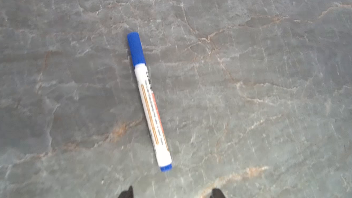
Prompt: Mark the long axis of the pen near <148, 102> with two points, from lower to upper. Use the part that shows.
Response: <166, 170> and <130, 32>

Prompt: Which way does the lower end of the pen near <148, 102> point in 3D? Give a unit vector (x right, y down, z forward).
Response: [0.28, 0.95, -0.10]

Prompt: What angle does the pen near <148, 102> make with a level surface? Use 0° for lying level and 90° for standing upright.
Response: 1 deg

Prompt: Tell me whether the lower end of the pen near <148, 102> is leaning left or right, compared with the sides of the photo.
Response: right

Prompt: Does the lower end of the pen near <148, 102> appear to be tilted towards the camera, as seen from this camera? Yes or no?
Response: yes

